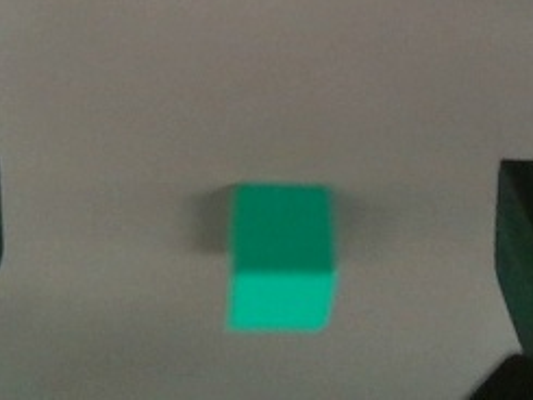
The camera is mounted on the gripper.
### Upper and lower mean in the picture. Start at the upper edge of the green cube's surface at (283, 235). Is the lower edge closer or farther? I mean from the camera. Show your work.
Normal (right, down, forward): (0.05, -0.58, -0.81)
Result: Closer

